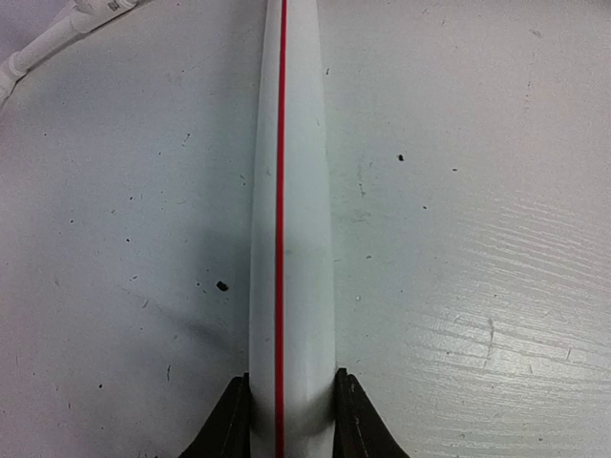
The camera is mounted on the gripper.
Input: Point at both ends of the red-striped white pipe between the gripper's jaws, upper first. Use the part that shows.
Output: x=289, y=0 and x=293, y=457
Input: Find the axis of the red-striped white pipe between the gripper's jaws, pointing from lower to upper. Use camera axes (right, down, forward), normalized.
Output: x=-0.03, y=-0.93, z=0.36
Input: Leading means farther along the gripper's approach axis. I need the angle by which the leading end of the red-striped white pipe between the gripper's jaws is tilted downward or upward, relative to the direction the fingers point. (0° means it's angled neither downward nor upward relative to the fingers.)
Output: 43 degrees up
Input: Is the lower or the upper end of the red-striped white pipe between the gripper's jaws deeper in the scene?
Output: Upper
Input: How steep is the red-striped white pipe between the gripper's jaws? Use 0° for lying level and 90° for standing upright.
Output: 3 degrees
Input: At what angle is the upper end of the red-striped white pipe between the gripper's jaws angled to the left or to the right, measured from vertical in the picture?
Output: 1 degree left
